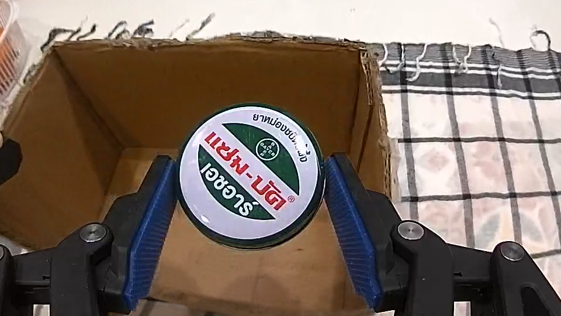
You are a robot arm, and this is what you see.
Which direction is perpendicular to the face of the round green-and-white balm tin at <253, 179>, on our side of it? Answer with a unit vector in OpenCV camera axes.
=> (-0.02, -0.28, -0.96)
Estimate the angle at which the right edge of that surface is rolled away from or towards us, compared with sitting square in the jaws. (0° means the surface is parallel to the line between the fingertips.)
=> towards by 6 deg
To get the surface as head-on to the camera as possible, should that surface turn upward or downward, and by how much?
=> turn it down by 13 deg
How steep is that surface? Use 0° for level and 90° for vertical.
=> 12 deg
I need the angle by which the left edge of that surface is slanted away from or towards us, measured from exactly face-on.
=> away by 5 deg
